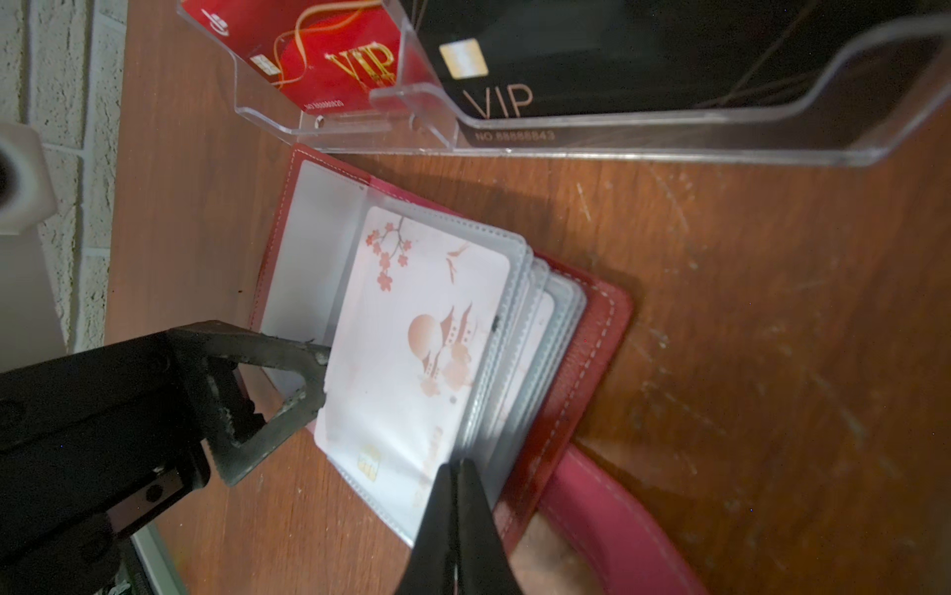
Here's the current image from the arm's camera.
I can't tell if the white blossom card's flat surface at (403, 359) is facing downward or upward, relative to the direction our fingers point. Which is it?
up
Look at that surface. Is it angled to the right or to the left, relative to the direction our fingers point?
left
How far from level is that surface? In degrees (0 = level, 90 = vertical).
1°
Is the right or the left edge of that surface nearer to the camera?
right
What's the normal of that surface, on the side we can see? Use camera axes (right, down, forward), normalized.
[-0.52, 0.01, -0.85]
